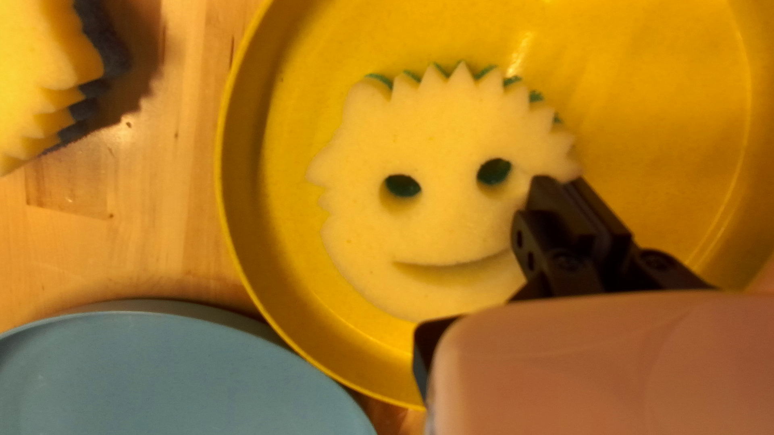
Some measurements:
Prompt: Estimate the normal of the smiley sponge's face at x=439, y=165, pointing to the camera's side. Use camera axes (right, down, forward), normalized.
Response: x=-0.09, y=0.34, z=-0.93

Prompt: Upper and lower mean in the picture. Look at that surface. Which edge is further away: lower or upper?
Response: the lower edge

